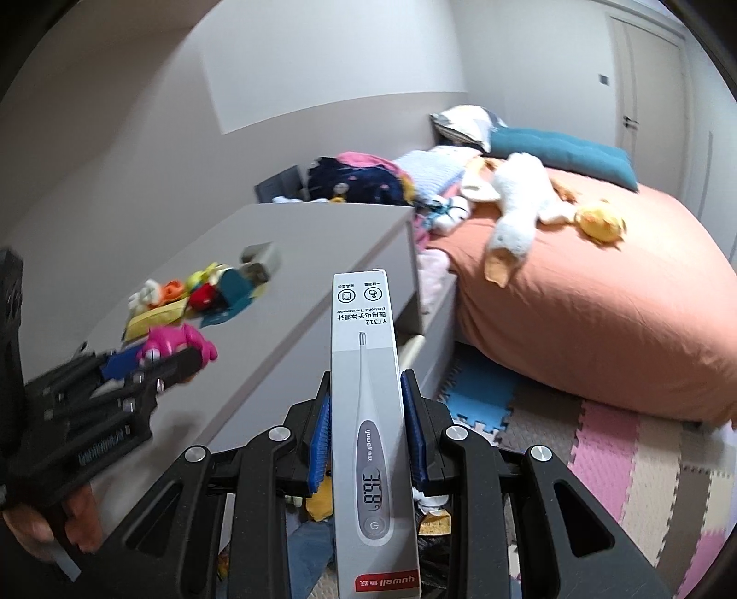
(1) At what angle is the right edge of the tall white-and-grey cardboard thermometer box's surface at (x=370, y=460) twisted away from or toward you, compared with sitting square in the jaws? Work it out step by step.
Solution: Normal (right, down, forward): x=-0.04, y=-0.66, z=-0.75
Line between the fingertips: x=1.00, y=0.00, z=0.00
Result: 3 degrees toward.
